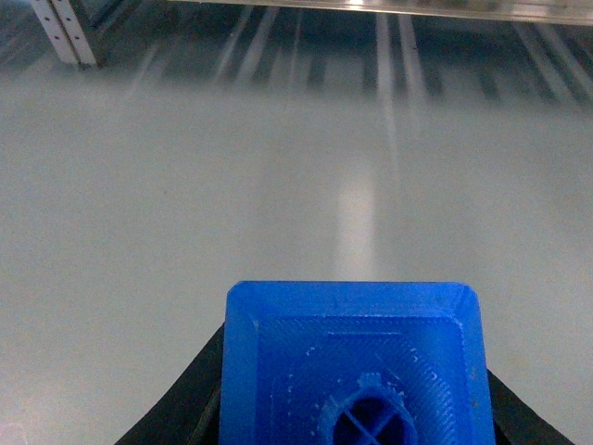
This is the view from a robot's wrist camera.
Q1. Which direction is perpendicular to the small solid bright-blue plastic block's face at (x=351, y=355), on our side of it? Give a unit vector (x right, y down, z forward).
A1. (0.01, -0.30, -0.95)

